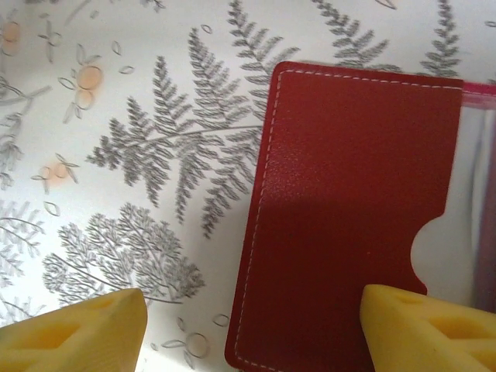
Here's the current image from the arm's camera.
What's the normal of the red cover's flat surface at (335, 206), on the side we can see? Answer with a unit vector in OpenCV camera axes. (-0.27, -0.06, -0.96)
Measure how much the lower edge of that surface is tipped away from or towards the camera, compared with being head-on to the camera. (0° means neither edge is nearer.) 0 degrees
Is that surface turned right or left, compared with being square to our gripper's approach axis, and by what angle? Left by 17 degrees
